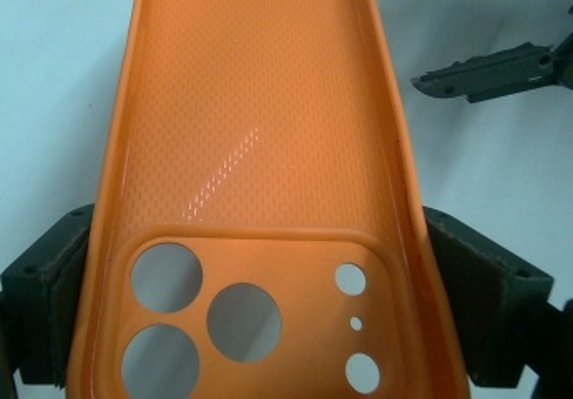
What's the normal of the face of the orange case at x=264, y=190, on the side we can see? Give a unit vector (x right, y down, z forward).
(0.19, -0.40, -0.90)
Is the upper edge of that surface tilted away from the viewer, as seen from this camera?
yes
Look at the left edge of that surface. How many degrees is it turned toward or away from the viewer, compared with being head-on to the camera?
9° toward the viewer
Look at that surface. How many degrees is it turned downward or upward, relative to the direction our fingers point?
41° upward
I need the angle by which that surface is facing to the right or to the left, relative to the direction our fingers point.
2° to the right
